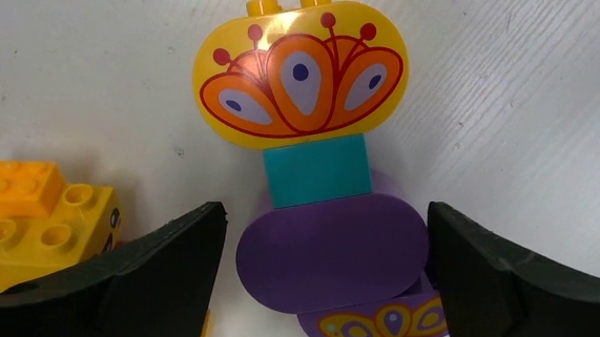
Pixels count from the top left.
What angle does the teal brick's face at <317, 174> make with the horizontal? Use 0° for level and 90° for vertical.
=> 10 degrees
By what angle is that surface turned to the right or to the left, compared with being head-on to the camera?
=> 1 degree to the left
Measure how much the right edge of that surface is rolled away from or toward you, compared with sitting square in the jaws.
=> 2 degrees away from me
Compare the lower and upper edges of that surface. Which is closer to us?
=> the upper edge
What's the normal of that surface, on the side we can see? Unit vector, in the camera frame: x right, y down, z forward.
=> [-0.06, 0.20, -0.98]
